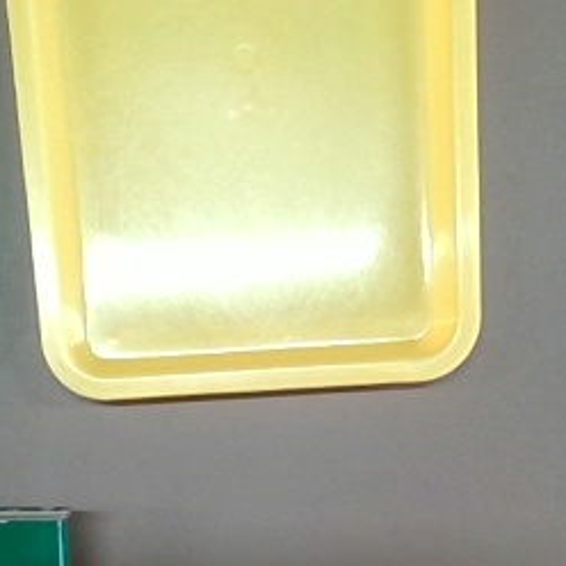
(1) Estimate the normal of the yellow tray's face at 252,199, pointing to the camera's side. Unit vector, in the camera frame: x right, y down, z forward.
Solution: x=0.05, y=-0.10, z=-0.99
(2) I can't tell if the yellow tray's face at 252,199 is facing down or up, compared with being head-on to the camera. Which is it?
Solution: up
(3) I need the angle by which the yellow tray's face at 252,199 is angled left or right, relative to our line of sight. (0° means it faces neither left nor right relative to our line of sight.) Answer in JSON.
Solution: {"direction": "right", "degrees": 1}
